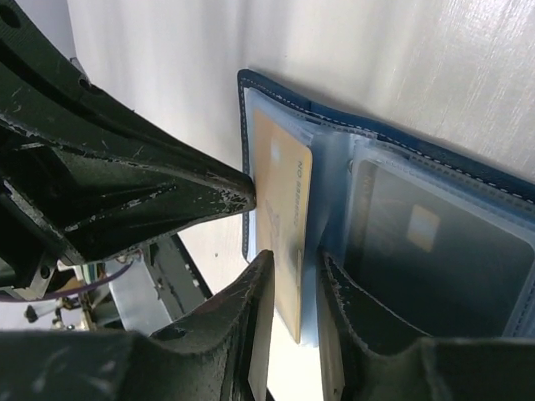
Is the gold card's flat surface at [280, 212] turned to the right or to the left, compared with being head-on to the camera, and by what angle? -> Left by 69°.
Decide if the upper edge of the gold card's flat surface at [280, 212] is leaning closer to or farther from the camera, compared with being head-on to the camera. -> Closer.
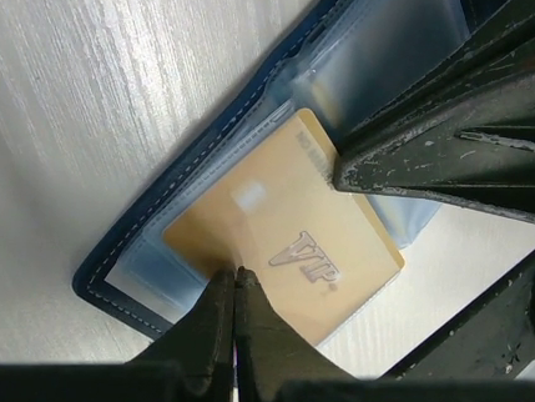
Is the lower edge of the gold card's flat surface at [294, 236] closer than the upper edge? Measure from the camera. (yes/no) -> No.
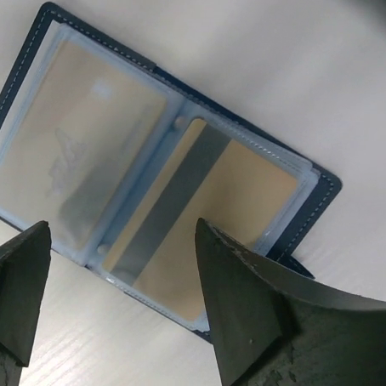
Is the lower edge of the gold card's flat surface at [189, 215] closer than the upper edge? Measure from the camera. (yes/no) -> No.
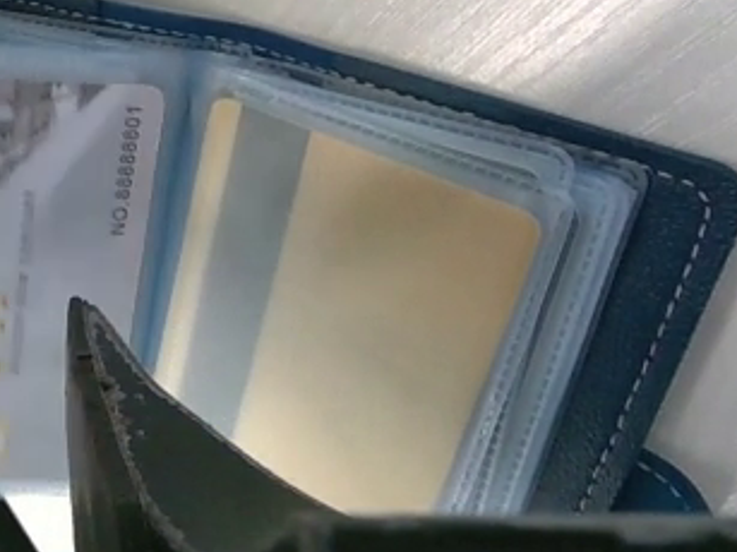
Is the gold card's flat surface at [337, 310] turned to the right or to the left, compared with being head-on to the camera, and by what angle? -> Left by 31°.
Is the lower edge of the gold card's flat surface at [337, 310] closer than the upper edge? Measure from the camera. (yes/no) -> No.
